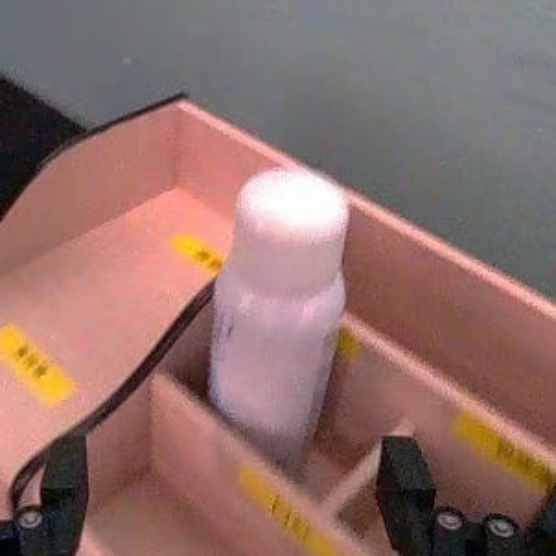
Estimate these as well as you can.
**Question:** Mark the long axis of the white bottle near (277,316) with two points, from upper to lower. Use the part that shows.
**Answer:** (298,172) and (256,465)

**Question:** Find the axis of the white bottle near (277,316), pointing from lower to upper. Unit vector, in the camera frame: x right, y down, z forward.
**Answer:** (0.11, -0.81, -0.58)

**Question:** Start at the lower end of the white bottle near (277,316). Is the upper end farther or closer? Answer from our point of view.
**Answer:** closer

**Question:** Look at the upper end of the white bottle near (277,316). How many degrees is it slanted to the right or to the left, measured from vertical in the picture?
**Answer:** 8° right

